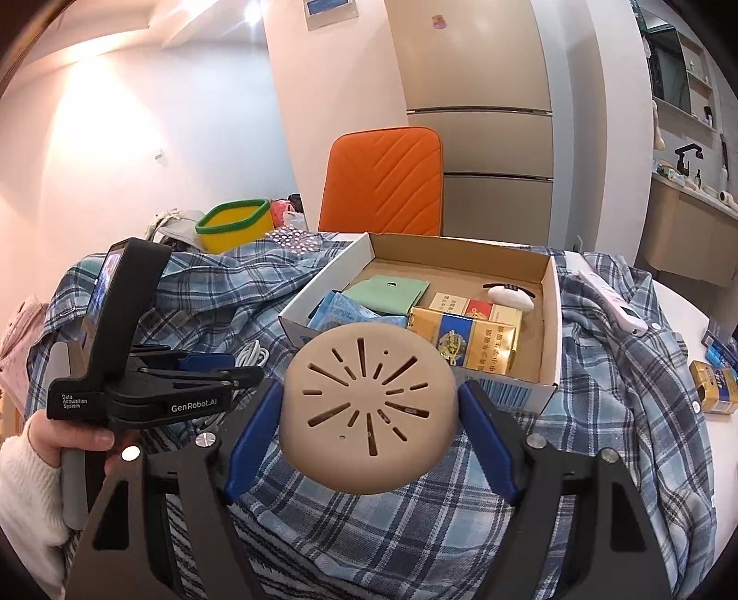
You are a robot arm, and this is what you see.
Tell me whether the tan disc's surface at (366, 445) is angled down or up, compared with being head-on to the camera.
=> up
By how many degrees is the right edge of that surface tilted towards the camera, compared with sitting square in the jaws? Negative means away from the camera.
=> 2
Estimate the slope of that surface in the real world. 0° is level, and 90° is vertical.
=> 14°
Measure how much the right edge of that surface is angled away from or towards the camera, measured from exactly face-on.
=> towards by 2°
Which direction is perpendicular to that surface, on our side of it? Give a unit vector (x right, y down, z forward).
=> (-0.02, -0.67, -0.74)
